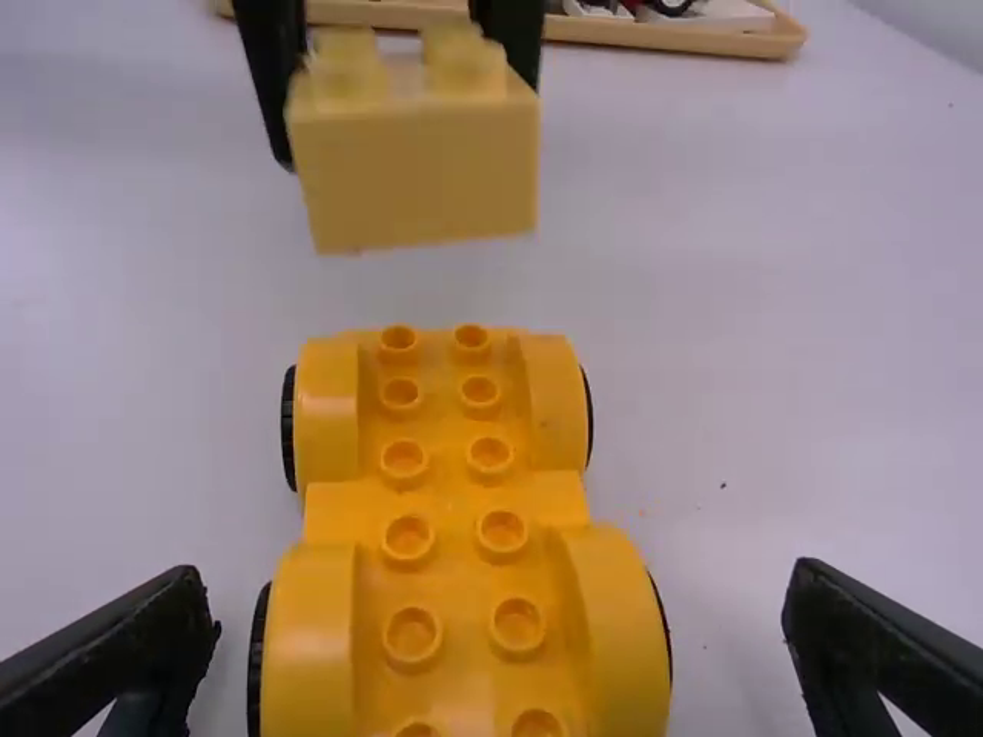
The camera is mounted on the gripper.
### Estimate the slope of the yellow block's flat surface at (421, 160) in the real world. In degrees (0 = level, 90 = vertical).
83°.

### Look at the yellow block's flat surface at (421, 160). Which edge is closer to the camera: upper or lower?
Upper.

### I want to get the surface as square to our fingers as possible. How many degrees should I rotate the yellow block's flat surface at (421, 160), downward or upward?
Turn it 14° up.

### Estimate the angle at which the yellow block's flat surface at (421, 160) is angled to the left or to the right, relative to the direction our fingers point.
13° right.

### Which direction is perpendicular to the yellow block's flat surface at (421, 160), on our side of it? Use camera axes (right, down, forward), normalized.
x=0.21, y=0.61, z=-0.76

